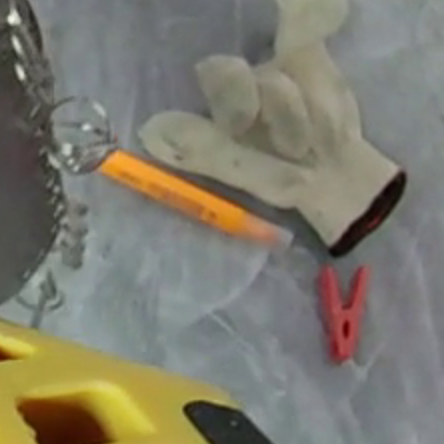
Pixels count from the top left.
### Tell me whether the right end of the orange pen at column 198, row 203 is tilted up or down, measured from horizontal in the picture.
Down.

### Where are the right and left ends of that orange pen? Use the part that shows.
column 290, row 244 and column 104, row 159

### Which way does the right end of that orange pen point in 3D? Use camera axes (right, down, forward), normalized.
x=0.90, y=0.43, z=0.01

